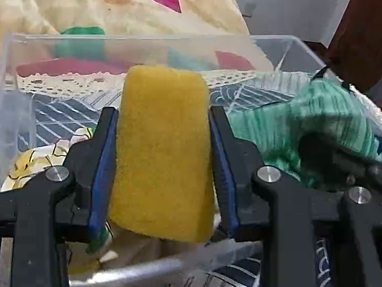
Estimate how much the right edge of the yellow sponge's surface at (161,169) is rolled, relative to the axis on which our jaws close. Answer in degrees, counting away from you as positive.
-5
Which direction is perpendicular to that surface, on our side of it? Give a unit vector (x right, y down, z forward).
(0.01, -0.01, -1.00)
